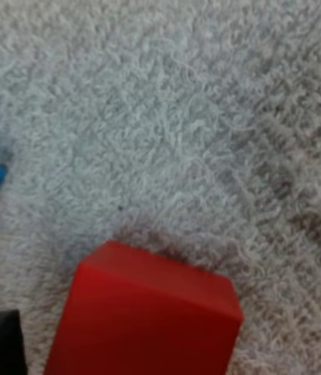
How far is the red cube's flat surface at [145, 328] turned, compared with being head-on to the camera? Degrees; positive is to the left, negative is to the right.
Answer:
-2
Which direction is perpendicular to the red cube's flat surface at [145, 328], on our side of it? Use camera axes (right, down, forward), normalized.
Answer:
(0.07, -0.02, -1.00)
